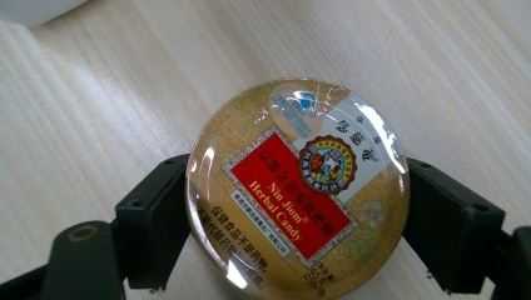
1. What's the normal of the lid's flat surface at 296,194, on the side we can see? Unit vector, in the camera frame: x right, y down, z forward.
x=0.04, y=-0.03, z=-1.00
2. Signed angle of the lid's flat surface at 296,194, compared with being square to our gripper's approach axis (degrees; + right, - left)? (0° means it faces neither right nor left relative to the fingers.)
2
